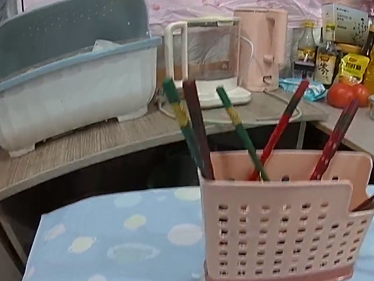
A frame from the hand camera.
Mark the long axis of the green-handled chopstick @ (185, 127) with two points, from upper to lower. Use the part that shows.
(166, 77) and (205, 178)

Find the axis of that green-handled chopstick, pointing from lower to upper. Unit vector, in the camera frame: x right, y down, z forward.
[-0.31, -0.78, -0.54]

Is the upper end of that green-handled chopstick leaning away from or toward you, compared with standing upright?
toward me

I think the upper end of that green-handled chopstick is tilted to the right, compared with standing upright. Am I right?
nope

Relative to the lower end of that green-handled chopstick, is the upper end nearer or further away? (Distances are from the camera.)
nearer

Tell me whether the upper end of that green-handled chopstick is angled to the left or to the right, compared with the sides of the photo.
to the left

